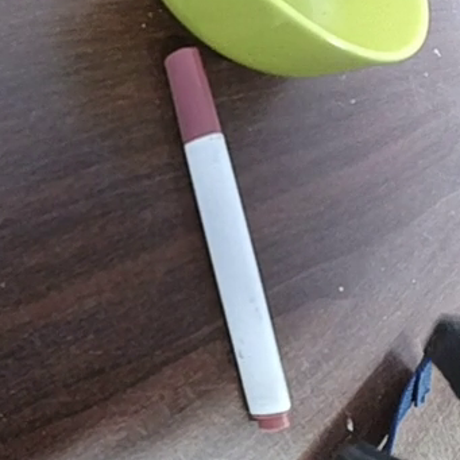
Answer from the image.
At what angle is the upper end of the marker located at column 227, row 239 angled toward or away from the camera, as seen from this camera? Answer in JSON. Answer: {"direction": "away", "degrees": 1}
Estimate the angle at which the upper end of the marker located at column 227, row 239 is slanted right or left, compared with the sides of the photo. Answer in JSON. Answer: {"direction": "left", "degrees": 14}
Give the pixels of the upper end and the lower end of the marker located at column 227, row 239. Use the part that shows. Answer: column 179, row 49 and column 274, row 430
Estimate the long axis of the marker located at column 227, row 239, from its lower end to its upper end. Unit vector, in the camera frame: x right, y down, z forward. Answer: [-0.24, -0.97, 0.03]
